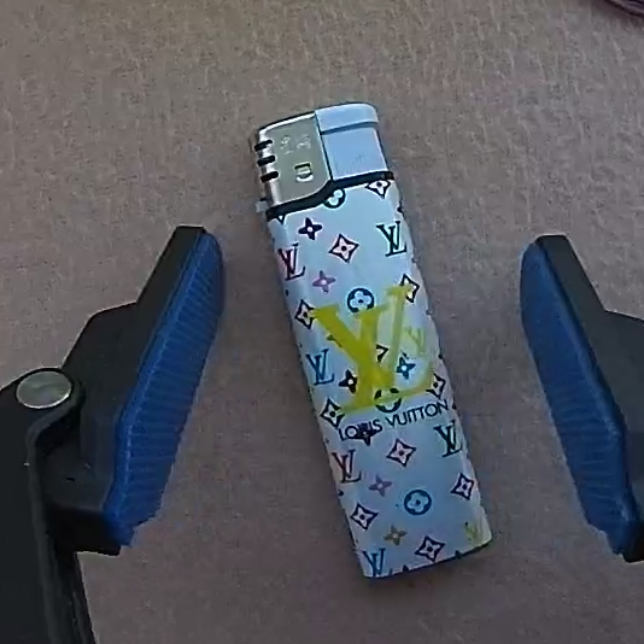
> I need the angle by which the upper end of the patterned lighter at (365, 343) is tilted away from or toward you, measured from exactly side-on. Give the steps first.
Ends: upper (308, 112); lower (427, 569)
Axis, lower to upper (right, down, forward): [-0.23, -0.97, -0.02]
Result: Toward me by 4°
